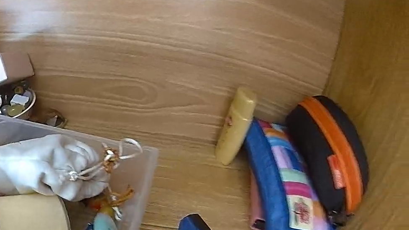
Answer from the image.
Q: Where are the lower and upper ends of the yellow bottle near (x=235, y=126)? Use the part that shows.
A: (x=221, y=163) and (x=247, y=88)
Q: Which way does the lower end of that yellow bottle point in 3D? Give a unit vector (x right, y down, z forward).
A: x=-0.25, y=0.85, z=0.46
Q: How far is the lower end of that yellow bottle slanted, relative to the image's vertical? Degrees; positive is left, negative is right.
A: 19
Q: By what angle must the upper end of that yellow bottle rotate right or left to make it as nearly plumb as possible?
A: Turn it right by 2°.
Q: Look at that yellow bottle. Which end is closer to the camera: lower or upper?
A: Upper.
